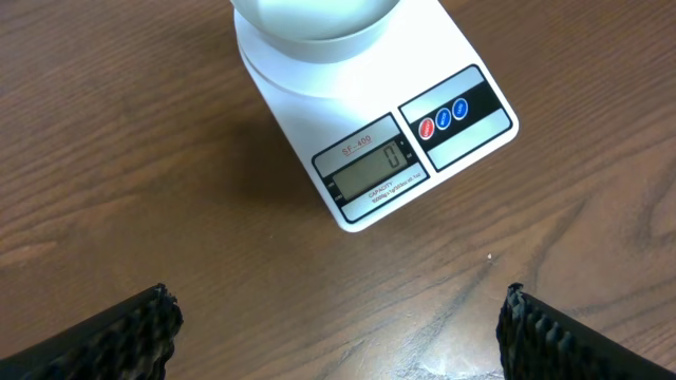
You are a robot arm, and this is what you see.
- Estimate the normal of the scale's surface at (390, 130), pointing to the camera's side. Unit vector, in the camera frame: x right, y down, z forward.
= [0.00, -0.08, -1.00]
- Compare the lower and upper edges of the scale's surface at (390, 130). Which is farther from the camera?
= the upper edge
